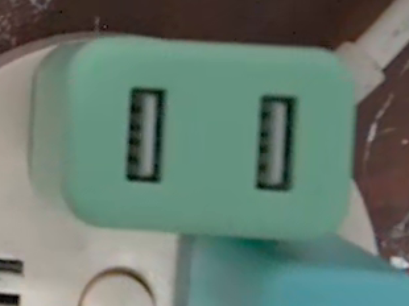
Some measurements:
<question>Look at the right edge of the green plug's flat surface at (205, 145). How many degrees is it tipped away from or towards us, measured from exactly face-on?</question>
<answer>16 deg away</answer>
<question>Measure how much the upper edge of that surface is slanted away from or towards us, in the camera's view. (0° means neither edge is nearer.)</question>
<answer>3 deg towards</answer>
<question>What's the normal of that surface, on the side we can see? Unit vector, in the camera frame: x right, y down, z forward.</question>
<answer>[0.27, 0.06, -0.96]</answer>
